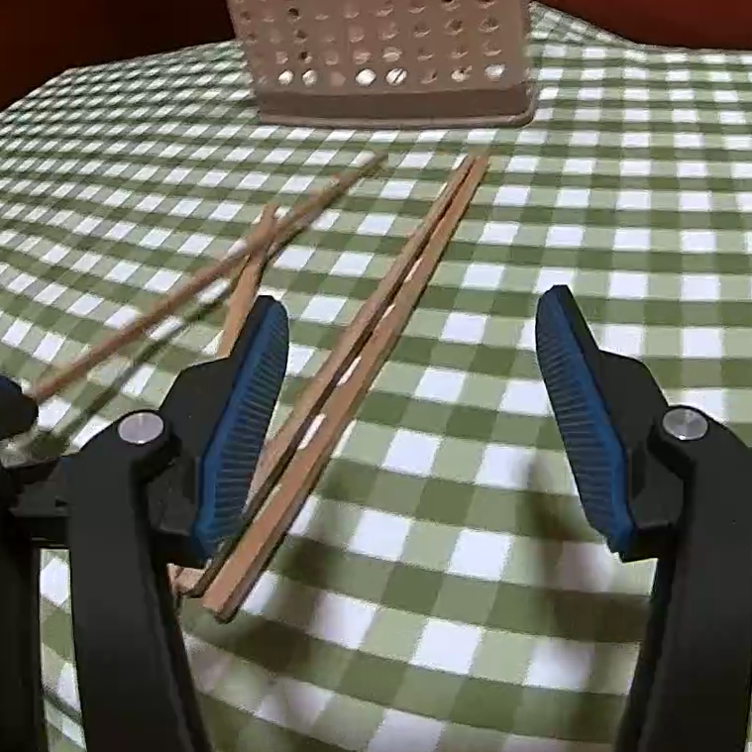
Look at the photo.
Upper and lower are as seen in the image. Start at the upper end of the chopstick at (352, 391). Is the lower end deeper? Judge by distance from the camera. No
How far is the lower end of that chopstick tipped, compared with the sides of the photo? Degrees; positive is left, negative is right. 31
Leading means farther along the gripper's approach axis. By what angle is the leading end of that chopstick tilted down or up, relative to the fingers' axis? 17 degrees up
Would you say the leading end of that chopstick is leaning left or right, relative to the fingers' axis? Right
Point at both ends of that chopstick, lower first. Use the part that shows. (213, 615) and (486, 156)
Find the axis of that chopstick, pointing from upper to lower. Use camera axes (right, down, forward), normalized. [-0.41, 0.73, -0.55]
